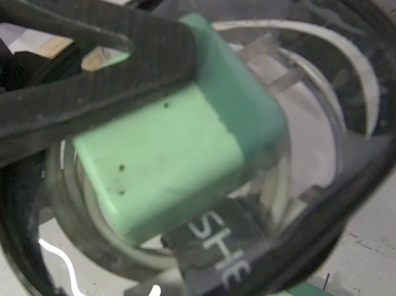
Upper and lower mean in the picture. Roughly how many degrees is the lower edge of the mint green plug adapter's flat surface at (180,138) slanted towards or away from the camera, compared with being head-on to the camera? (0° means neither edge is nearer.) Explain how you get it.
Normal (right, down, forward): [0.05, -0.33, -0.94]
Result: 21° towards
